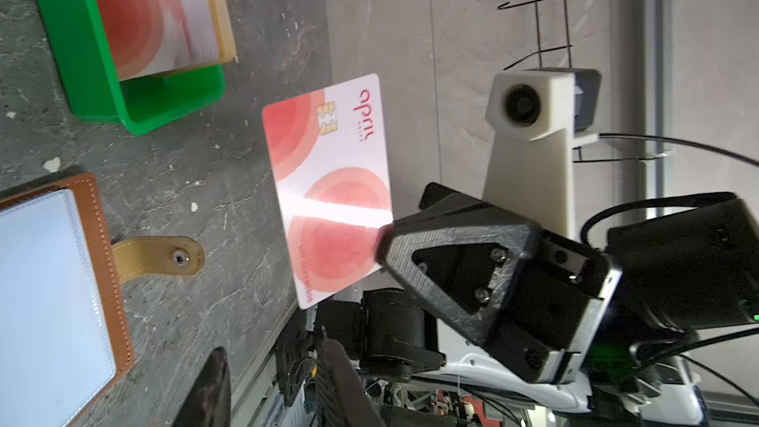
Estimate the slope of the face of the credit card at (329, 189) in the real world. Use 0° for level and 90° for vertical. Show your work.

Normal (right, down, forward): (0.61, 0.32, -0.73)
Up: (0.99, -0.03, -0.14)
Result: 46°

